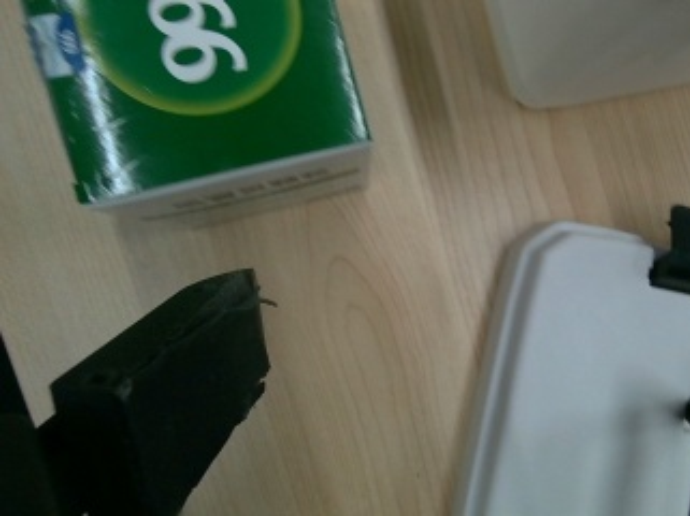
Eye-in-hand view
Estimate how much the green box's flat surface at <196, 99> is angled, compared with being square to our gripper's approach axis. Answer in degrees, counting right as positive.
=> 12
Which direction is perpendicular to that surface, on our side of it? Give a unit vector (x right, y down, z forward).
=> (-0.03, 0.01, -1.00)
